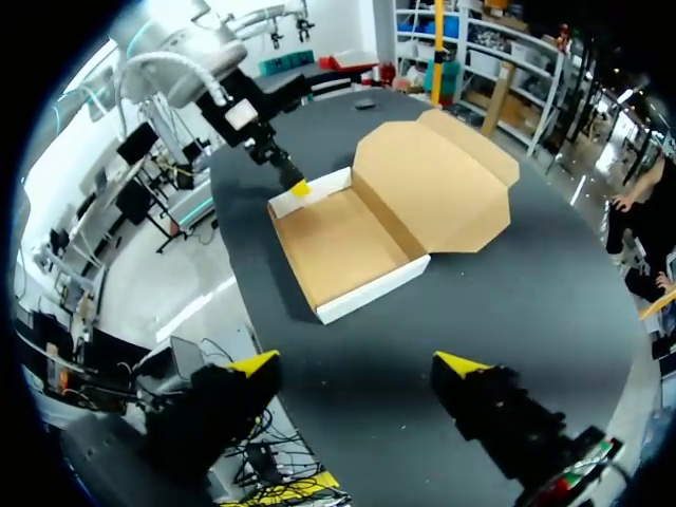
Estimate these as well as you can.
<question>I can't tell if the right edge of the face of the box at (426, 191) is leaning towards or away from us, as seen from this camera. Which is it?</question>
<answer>towards us</answer>
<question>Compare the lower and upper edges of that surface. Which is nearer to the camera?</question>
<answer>the lower edge</answer>
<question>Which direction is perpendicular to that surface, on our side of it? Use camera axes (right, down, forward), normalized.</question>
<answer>(-0.52, -0.27, -0.81)</answer>
